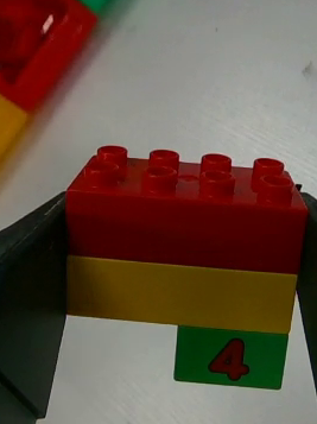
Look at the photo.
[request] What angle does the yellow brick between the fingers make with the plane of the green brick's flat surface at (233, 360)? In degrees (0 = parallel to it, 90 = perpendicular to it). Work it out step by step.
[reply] Ends: right (295, 305); left (63, 288)
Axis, left to right (right, down, forward): [0.99, 0.06, -0.13]
Other normal: [-0.13, 0.37, -0.92]
Result: 1°.
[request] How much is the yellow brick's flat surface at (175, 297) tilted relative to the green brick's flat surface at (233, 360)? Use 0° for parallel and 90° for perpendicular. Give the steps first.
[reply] Normal (right, down, forward): [-0.14, 0.36, -0.92]
Other normal: [-0.13, 0.37, -0.92]
Result: 1°.
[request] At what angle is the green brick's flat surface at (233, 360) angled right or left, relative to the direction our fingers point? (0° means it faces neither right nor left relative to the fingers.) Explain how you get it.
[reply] Normal (right, down, forward): [-0.13, 0.37, -0.92]
Fingers: [0.04, -0.85, 0.53]
Result: 5° left.
